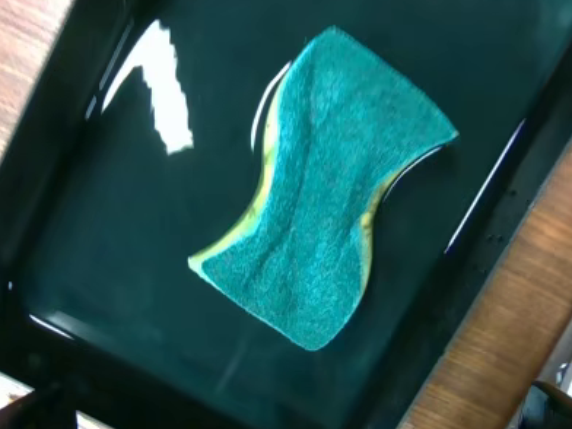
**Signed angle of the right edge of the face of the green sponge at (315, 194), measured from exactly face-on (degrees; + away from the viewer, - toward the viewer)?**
5

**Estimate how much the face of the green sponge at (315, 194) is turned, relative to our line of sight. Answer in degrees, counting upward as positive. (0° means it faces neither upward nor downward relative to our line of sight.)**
-3

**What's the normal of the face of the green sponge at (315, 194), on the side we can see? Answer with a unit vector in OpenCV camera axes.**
[0.03, 0.10, -0.99]

